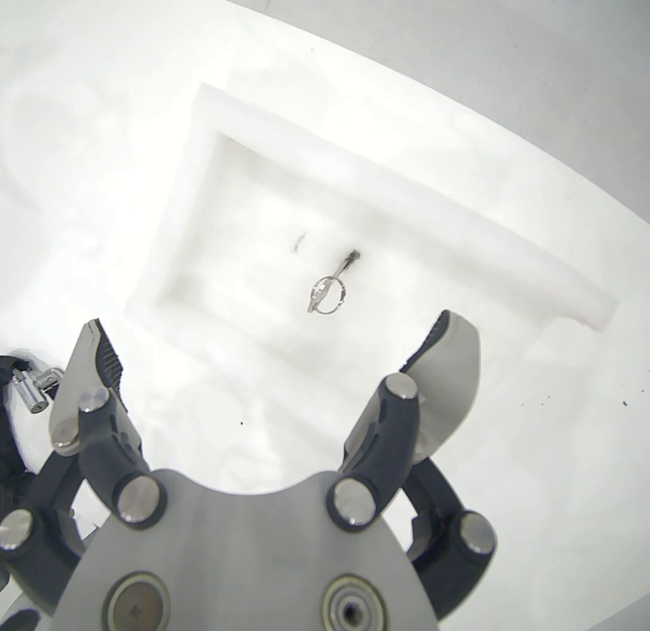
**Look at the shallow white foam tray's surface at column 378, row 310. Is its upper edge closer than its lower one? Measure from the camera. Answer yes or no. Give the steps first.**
Normal (right, down, forward): (-0.11, 0.30, -0.95)
Result: yes

